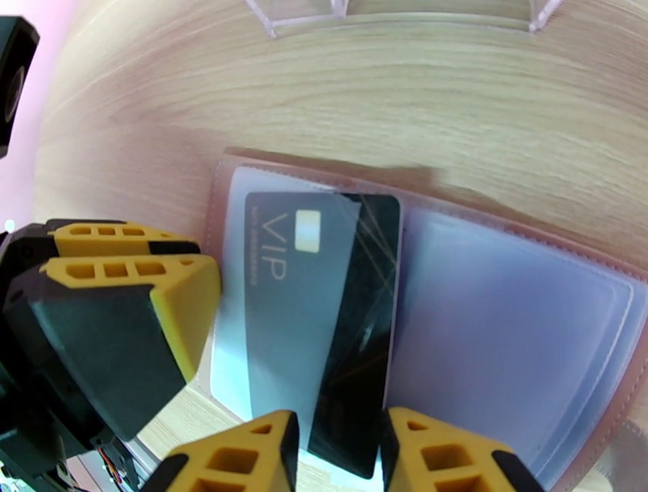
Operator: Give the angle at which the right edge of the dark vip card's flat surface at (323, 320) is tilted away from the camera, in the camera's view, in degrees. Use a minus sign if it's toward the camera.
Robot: -34
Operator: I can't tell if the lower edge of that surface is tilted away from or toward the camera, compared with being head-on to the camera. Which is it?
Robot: away from the camera
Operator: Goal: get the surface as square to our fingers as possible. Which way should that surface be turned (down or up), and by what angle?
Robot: turn it 21 degrees down
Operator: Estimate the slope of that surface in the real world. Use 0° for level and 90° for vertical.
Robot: 3 degrees
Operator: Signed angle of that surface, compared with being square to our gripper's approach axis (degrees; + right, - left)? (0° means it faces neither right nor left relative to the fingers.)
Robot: -33
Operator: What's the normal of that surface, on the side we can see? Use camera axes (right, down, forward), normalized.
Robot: (-0.55, 0.07, -0.83)
